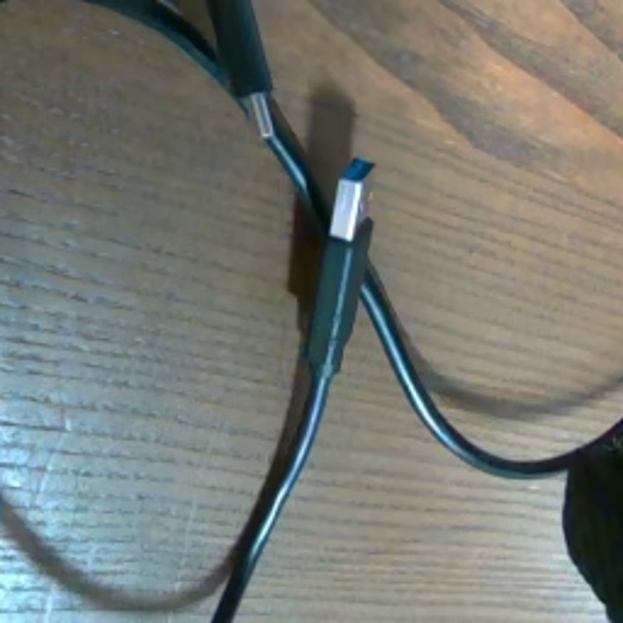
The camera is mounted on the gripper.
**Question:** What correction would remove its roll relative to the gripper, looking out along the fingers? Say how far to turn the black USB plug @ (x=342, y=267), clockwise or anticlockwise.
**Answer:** Turn it anticlockwise by 7°

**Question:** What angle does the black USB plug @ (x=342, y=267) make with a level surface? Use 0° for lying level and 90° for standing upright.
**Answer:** 5°

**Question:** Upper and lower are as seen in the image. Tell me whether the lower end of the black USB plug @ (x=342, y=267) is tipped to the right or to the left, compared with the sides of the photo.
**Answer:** To the left

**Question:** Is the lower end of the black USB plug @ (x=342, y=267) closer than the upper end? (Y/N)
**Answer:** N

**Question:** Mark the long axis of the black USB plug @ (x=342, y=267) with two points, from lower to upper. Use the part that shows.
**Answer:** (x=323, y=377) and (x=361, y=159)

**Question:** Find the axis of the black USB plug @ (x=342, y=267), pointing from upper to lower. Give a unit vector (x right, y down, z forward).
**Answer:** [-0.14, 0.87, 0.47]

